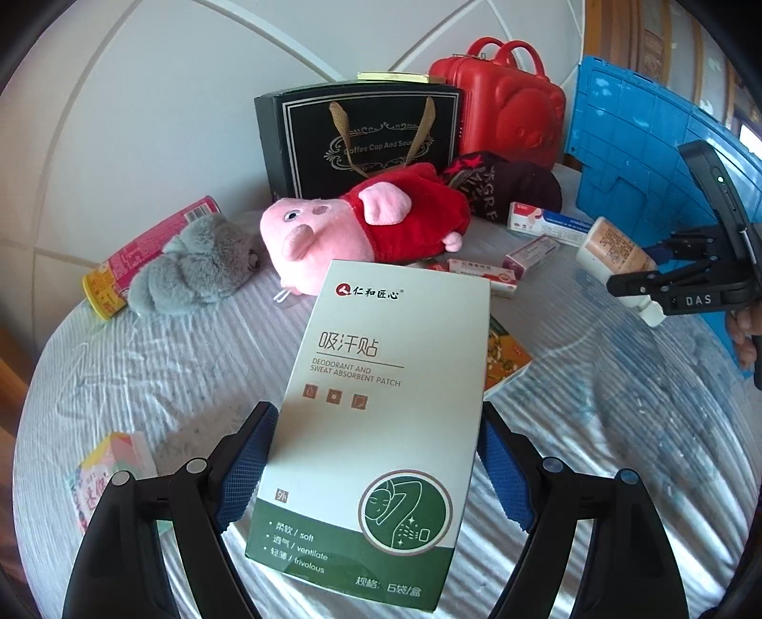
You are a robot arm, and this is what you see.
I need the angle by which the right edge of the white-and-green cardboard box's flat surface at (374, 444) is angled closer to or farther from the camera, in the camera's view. Closer to the camera by 7°
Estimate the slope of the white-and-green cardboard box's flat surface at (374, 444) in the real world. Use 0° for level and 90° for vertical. 14°
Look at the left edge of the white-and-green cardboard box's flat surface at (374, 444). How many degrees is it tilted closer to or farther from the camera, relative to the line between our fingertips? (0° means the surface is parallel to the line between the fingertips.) Farther from the camera by 7°
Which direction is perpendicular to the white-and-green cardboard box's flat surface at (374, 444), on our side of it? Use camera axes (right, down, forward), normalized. (-0.10, -0.50, -0.86)
